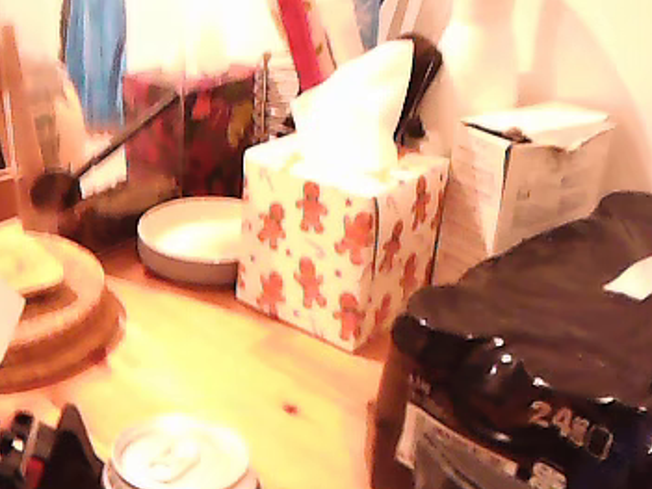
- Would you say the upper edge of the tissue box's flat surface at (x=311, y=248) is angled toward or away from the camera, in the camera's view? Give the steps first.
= Normal (right, down, forward): [-0.57, 0.32, -0.76]
Result: Toward
